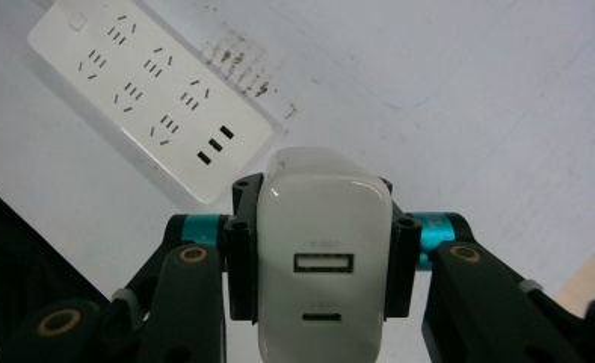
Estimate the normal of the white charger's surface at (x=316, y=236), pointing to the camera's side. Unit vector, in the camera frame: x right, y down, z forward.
(0.04, 0.22, -0.97)
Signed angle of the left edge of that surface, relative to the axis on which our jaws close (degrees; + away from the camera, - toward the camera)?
2
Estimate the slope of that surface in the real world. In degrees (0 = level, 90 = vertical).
14°.
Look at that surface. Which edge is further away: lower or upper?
The lower edge.
